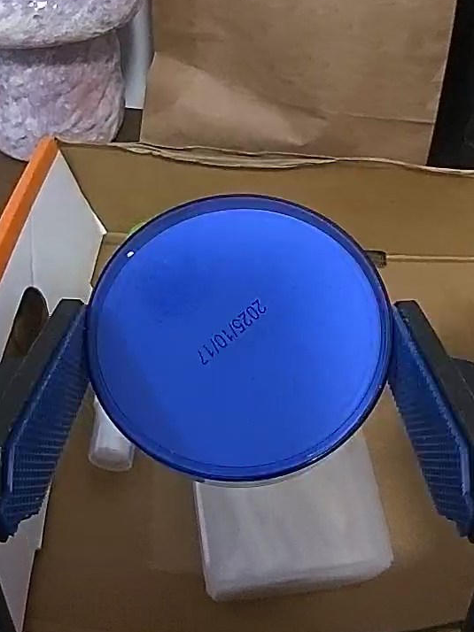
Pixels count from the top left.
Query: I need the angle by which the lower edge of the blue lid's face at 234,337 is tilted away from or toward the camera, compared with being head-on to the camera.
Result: 16 degrees toward the camera.
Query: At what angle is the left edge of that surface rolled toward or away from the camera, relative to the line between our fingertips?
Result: 0 degrees.
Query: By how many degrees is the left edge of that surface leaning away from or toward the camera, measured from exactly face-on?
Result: 0 degrees.
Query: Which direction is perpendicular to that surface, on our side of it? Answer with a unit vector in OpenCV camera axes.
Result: (0.01, -0.32, -0.95)
